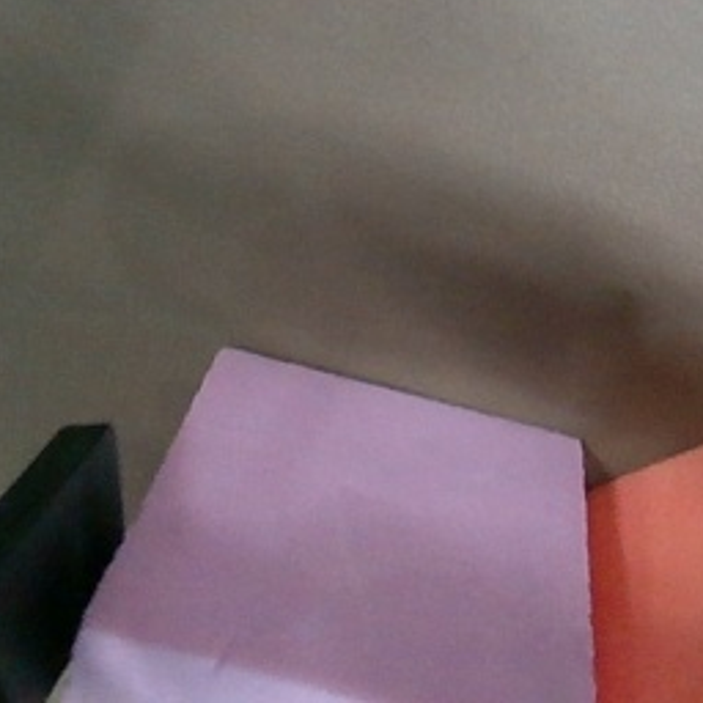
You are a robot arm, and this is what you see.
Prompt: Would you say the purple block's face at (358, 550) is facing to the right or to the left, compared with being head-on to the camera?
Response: Right

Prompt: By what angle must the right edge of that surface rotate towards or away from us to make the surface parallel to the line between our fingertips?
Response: Turn it 15 degrees towards us

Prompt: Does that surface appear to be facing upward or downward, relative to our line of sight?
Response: Up

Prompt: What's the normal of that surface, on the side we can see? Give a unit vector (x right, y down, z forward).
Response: (0.19, -0.82, -0.54)

